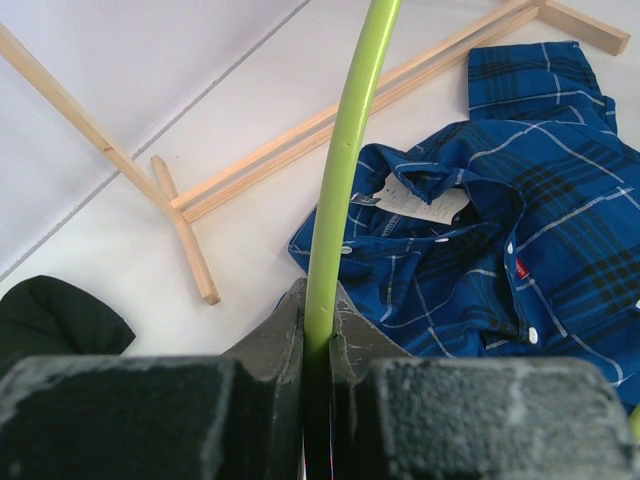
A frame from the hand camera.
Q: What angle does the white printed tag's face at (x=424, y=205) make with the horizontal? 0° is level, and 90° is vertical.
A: 14°
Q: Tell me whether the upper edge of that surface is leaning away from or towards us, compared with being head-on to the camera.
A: away
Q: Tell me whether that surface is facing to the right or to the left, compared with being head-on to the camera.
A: left
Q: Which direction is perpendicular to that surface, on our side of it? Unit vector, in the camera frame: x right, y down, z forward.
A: (-0.48, -0.47, -0.74)
